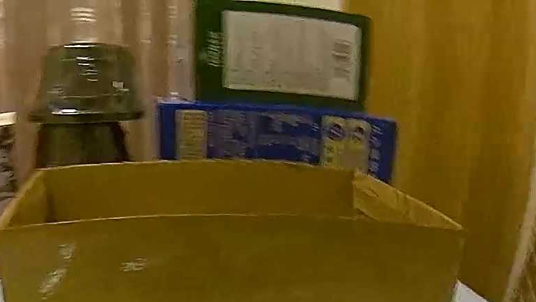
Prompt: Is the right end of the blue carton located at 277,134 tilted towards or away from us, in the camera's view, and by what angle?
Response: Away by 15°

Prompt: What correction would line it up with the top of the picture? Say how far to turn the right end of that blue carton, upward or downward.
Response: Turn it up by 4°

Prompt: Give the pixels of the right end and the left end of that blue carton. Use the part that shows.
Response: 396,147 and 158,132

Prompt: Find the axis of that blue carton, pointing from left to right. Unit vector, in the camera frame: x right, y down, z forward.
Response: [0.97, 0.03, 0.23]

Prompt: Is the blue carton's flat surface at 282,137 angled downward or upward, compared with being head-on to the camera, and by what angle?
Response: Down by 6°

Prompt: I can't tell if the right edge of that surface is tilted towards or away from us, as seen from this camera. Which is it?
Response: Away

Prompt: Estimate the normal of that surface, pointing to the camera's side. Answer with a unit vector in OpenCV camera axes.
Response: [0.22, 0.13, -0.97]

